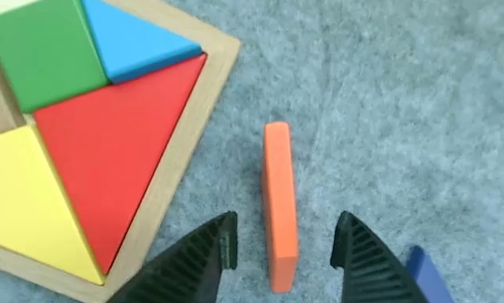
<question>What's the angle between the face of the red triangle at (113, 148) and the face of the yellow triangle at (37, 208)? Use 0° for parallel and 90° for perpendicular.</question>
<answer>1 deg</answer>
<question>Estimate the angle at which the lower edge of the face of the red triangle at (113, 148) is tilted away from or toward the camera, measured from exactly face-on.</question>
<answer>8 deg away from the camera</answer>
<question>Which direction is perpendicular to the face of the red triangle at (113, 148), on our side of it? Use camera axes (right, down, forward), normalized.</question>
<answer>x=0.05, y=0.13, z=-0.99</answer>
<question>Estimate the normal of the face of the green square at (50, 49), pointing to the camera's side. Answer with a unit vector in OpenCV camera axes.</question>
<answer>x=0.05, y=0.10, z=-0.99</answer>
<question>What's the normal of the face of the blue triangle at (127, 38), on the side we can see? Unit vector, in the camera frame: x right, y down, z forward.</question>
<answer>x=0.10, y=0.00, z=-0.99</answer>
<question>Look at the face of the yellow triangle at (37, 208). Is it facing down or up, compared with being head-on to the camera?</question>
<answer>down</answer>
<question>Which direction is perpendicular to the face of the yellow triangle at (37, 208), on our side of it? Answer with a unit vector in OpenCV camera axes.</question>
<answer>x=0.03, y=0.13, z=-0.99</answer>
